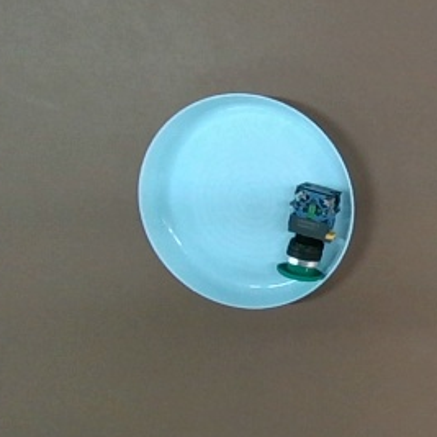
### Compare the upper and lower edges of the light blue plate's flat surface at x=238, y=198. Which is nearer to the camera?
The upper edge.

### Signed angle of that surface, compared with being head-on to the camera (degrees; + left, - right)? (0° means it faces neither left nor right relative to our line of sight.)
22

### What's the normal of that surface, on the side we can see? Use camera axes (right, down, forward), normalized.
(-0.40, 0.18, -0.90)

